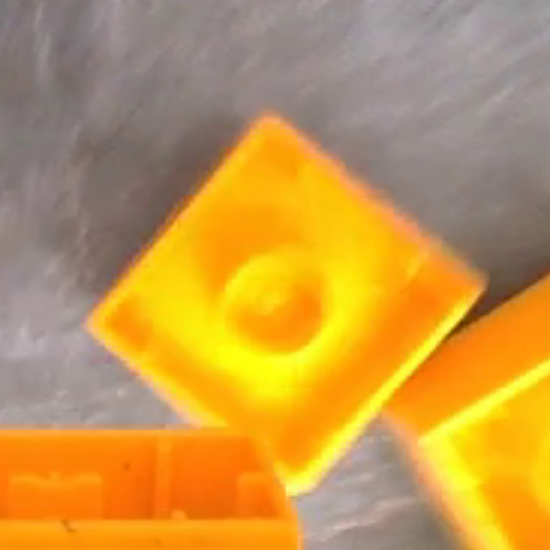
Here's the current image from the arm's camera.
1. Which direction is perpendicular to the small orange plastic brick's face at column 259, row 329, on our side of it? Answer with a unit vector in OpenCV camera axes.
[0.06, 0.11, -0.99]
